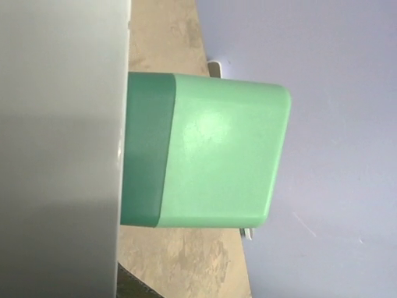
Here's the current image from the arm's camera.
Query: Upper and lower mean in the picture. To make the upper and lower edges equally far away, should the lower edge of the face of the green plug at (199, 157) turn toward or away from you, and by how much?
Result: turn it toward me by 8 degrees
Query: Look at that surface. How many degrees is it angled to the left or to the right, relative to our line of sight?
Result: right by 25 degrees
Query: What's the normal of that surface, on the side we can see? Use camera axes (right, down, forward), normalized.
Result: [0.42, 0.11, -0.90]
